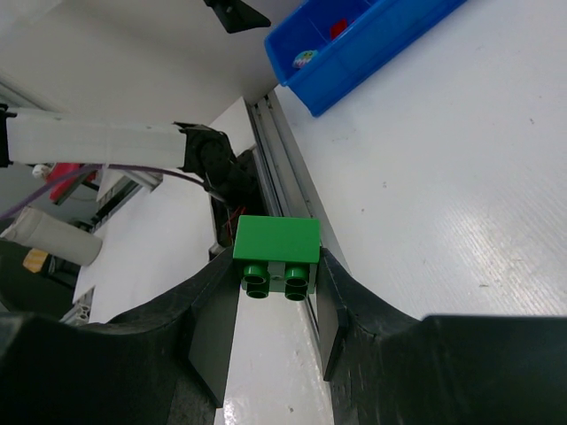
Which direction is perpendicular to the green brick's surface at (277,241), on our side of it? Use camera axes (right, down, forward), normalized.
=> [0.01, -0.46, -0.89]
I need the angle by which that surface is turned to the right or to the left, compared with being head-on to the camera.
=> Left by 1°
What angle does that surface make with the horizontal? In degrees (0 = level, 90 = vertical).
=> 39°
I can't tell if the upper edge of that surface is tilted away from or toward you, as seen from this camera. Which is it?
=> Away
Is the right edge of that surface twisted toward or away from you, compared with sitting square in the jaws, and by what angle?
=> Away by 2°
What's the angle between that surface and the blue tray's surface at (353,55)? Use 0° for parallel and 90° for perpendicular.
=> 75°
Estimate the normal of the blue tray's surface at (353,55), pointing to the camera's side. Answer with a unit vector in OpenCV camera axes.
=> [0.22, 0.72, -0.66]
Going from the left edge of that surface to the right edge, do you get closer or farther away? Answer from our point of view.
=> Farther away
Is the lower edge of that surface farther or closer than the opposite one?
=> Farther
